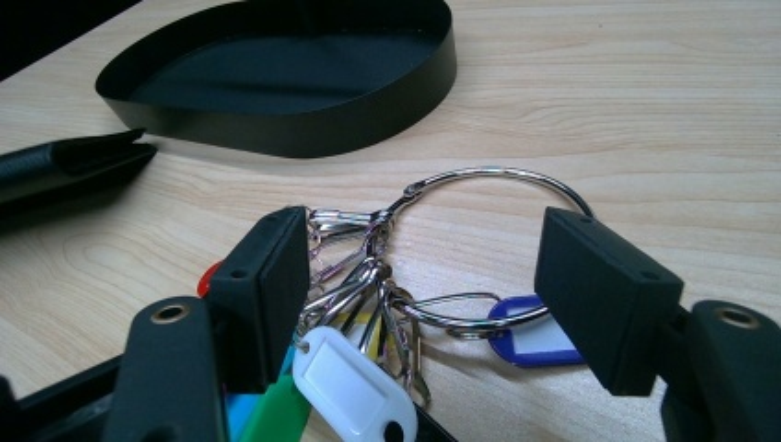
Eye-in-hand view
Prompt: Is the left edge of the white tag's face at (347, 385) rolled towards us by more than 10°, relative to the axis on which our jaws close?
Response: no

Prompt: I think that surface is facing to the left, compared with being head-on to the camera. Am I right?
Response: yes

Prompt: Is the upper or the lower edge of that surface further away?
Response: upper

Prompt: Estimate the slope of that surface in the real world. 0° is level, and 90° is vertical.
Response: 15°

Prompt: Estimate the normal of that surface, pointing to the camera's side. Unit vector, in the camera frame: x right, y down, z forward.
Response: [-0.39, -0.47, -0.79]

